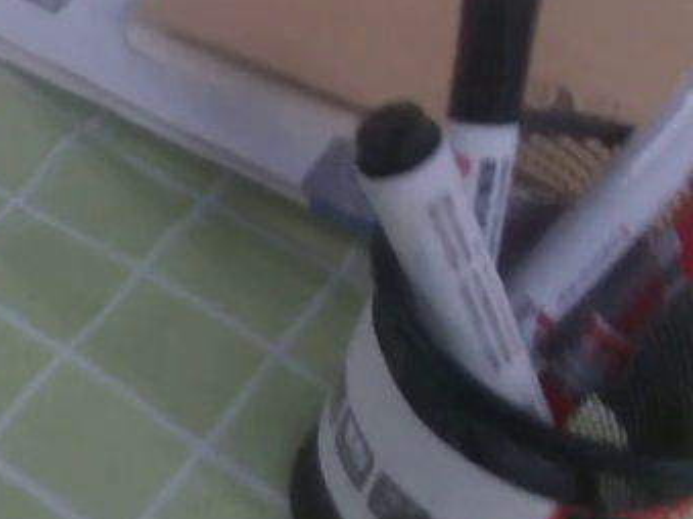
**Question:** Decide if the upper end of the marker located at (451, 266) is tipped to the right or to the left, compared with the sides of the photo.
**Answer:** Left

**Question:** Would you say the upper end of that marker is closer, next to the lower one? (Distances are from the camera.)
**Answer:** Yes

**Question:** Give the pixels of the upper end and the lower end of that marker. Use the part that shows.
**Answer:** (378, 109) and (527, 425)

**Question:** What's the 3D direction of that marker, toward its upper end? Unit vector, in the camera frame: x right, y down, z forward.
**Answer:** [-0.39, -0.76, -0.53]

